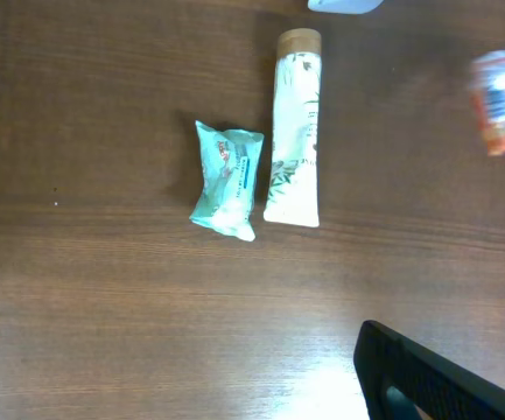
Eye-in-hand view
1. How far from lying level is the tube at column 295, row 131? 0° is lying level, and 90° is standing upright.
2 degrees
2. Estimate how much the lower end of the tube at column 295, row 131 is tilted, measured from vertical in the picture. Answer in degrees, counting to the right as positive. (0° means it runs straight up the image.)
-3
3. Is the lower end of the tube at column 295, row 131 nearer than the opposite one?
yep
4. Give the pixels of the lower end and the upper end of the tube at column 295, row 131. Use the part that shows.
column 289, row 225 and column 300, row 29
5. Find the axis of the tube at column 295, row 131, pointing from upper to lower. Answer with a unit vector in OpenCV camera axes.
(-0.07, 0.99, -0.12)
